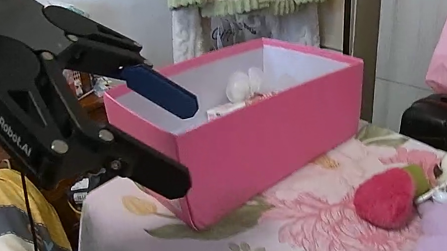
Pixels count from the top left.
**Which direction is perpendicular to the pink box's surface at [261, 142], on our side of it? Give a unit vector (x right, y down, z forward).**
x=0.60, y=0.28, z=-0.75

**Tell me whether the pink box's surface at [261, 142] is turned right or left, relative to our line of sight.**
Right.

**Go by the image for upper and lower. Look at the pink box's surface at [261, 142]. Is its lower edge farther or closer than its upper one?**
Farther.

